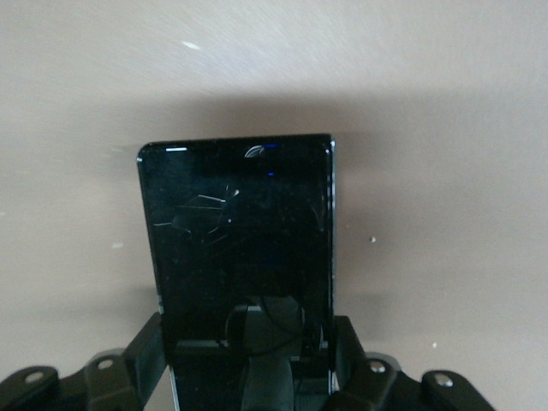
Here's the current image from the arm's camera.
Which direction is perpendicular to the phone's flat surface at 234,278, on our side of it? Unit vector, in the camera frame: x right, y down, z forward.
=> (-0.04, 0.27, -0.96)
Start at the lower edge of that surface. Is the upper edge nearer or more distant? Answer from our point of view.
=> Nearer.
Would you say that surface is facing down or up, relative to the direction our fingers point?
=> Down.
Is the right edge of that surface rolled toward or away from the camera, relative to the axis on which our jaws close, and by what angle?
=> 3 degrees toward.
